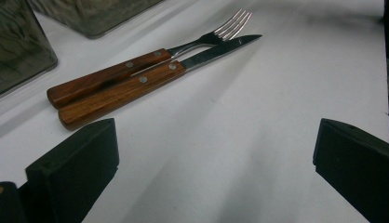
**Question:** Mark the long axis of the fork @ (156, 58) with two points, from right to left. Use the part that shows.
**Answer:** (254, 21) and (49, 100)

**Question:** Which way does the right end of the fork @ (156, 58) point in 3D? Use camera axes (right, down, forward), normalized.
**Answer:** [0.73, -0.45, 0.51]

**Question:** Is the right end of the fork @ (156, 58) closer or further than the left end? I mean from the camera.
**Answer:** further

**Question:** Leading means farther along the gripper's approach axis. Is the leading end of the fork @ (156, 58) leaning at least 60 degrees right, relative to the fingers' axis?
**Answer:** nope

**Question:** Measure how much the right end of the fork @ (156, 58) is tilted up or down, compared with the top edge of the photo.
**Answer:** up by 21 degrees

